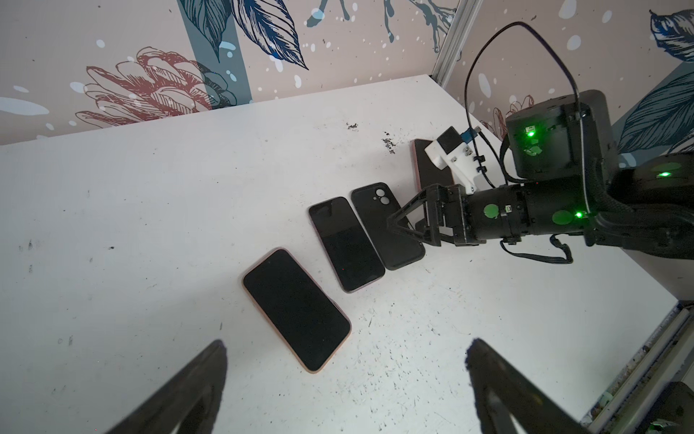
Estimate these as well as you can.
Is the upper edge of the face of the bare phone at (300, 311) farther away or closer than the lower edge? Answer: farther away
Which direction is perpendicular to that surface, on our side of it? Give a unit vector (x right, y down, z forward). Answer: x=0.15, y=-0.55, z=-0.82
